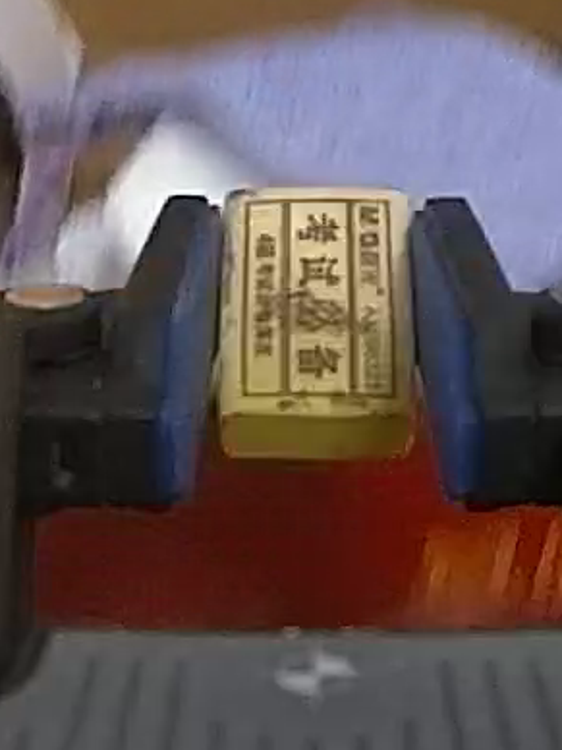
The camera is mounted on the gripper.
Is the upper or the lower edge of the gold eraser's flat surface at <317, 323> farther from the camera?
Upper.
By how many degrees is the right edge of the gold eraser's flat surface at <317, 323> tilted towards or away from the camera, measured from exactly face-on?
Towards by 4 degrees.
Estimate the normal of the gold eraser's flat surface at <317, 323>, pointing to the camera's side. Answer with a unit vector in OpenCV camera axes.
(-0.08, -0.51, -0.85)
